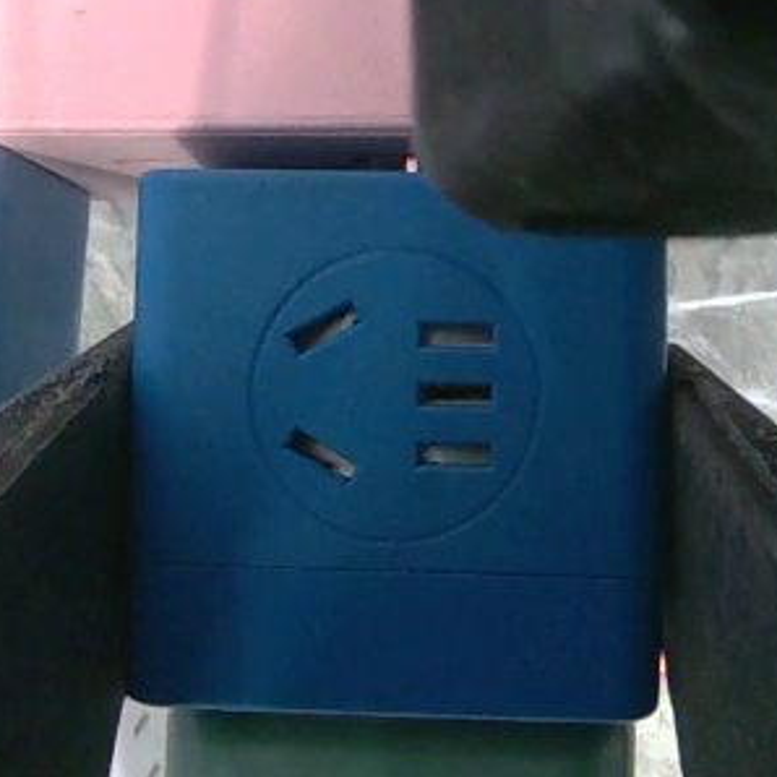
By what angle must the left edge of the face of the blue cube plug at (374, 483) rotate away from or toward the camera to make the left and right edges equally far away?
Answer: Turn it 7° toward the camera
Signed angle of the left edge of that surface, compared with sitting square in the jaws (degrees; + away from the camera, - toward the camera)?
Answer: 3
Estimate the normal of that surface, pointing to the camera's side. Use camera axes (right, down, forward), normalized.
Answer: (-0.11, 0.02, -0.99)
